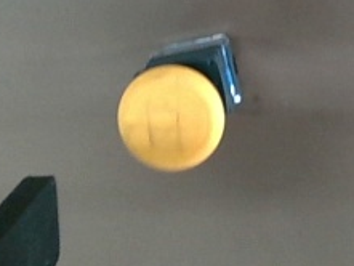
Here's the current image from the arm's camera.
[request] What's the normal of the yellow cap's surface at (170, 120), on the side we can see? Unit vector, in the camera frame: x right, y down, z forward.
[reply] x=-0.13, y=0.28, z=-0.95
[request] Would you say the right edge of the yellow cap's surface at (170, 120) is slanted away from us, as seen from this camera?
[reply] Nope.
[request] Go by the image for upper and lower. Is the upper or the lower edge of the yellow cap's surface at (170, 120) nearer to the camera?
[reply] The upper edge.
